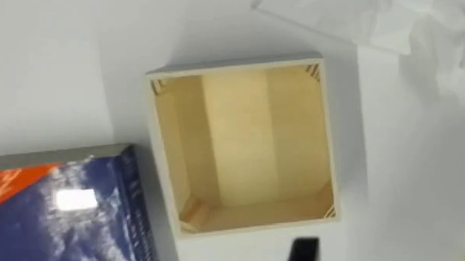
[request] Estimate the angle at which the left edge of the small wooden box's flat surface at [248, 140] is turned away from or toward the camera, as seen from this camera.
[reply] 5 deg away
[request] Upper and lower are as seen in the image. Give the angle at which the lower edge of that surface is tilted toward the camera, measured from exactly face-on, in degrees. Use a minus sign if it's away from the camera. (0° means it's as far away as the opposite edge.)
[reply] -12
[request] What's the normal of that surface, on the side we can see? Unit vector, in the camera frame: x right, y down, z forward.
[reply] x=-0.12, y=0.18, z=-0.98
